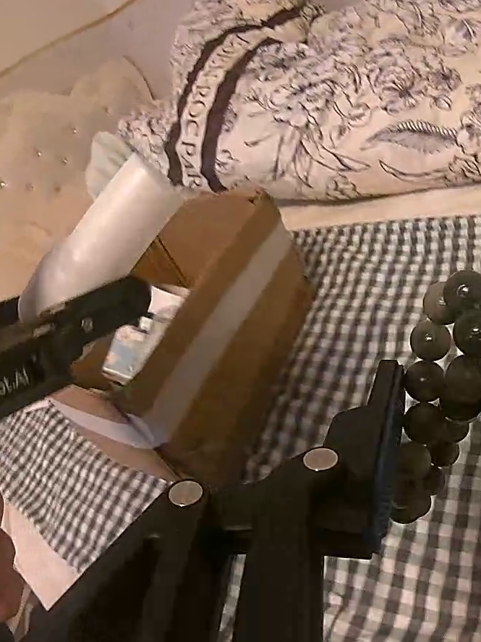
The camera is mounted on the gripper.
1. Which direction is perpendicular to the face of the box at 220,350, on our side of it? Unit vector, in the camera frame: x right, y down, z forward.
x=0.76, y=-0.04, z=-0.65
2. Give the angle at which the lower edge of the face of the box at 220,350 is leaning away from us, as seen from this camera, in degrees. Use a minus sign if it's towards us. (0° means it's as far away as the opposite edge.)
-1
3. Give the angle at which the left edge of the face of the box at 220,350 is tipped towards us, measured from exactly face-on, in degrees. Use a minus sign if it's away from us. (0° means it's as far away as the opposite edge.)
46
